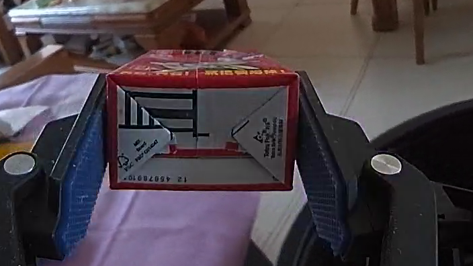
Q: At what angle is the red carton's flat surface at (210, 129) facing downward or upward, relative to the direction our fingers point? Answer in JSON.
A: {"direction": "up", "degrees": 23}
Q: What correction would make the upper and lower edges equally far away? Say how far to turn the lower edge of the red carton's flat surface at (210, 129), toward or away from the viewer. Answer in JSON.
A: {"turn": "toward", "degrees": 12}
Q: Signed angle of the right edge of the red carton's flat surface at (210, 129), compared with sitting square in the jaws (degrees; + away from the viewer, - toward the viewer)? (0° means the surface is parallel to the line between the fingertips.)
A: -4
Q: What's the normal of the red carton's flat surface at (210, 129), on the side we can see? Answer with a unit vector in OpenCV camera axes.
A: x=0.03, y=0.21, z=-0.98
